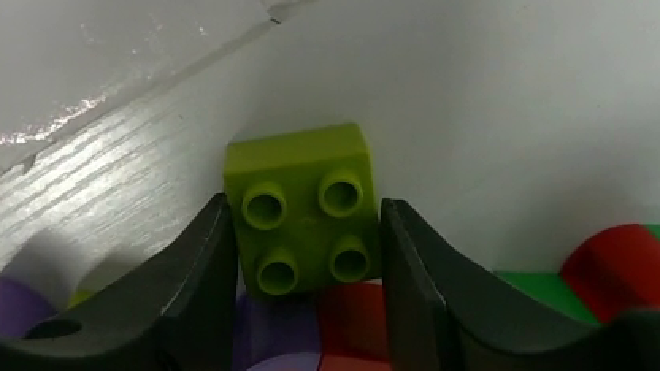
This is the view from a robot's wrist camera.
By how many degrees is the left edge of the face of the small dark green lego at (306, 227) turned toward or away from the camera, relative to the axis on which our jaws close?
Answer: toward by 4 degrees
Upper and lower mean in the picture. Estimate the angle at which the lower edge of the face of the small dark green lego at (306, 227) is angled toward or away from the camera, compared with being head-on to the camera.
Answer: away by 22 degrees
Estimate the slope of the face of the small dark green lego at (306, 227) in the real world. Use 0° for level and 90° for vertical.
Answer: 7 degrees
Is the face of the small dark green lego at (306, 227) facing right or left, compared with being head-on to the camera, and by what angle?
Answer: right by 4 degrees
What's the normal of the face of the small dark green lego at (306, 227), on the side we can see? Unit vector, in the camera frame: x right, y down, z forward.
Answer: (0.10, 0.32, -0.94)
